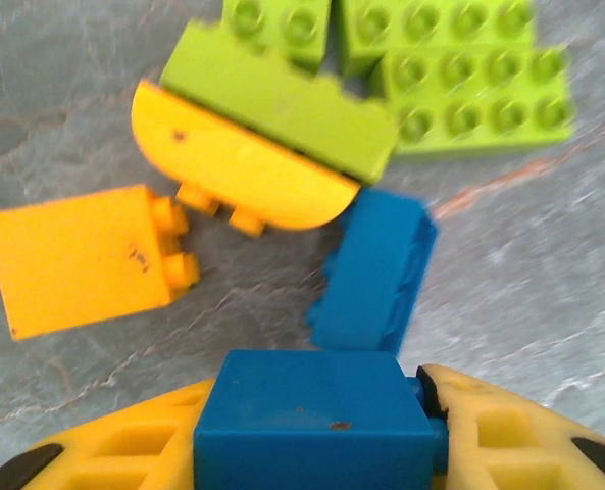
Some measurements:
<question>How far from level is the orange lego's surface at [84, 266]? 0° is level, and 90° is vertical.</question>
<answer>1 deg</answer>
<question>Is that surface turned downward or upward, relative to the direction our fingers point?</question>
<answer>upward</answer>
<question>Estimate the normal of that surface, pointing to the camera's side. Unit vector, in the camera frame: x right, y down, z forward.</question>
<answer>[0.12, -0.01, -0.99]</answer>
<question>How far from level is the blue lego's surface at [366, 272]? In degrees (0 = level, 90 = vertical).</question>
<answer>21 deg</answer>
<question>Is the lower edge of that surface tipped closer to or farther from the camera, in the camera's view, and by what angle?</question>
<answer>closer to the camera by 6 deg</answer>
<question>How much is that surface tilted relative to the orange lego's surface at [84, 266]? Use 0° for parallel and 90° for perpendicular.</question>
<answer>22 deg</answer>
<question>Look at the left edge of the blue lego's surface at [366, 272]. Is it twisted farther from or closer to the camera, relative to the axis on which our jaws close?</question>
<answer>farther from the camera</answer>
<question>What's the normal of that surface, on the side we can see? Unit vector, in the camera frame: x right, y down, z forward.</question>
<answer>[-0.23, -0.16, -0.96]</answer>
